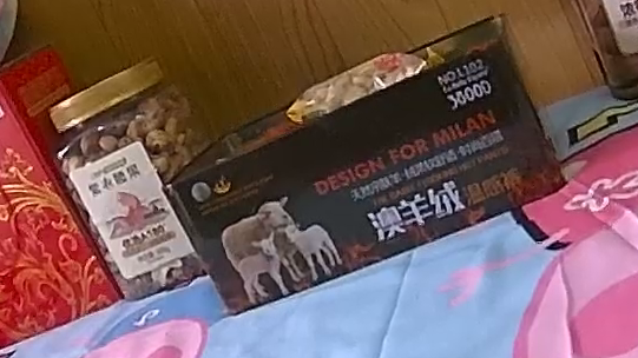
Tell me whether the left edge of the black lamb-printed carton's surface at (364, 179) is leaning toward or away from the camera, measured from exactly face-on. Away.
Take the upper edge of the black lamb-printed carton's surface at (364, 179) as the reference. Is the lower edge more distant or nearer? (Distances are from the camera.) More distant.
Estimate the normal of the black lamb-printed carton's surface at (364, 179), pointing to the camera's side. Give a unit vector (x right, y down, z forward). (-0.20, 0.28, -0.94)
